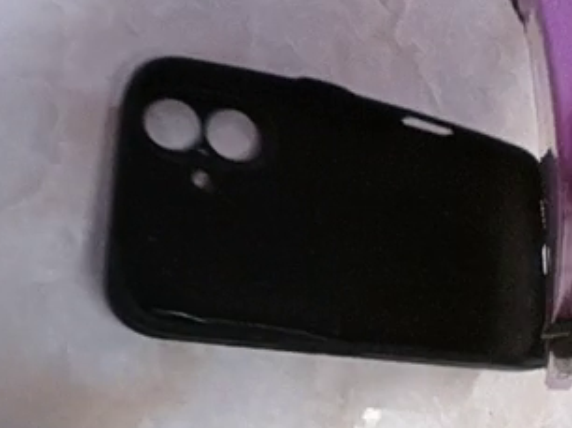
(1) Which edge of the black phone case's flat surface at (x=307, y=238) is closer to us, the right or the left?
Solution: the left edge
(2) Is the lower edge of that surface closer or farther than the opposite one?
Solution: closer
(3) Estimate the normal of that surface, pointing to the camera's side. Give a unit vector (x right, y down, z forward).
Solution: x=0.41, y=-0.35, z=-0.84
